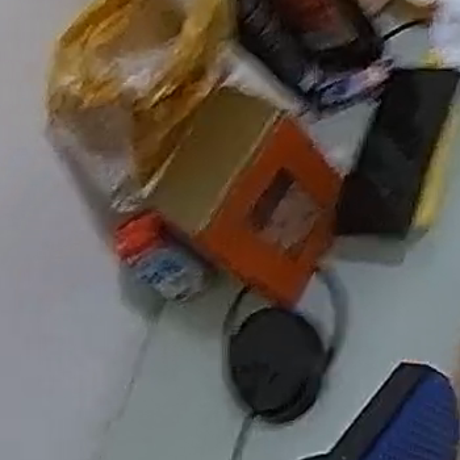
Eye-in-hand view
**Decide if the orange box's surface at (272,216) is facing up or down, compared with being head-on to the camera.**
down

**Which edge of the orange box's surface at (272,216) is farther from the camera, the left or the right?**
right

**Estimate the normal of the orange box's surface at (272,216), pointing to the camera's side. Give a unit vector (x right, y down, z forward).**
[0.58, 0.33, -0.74]

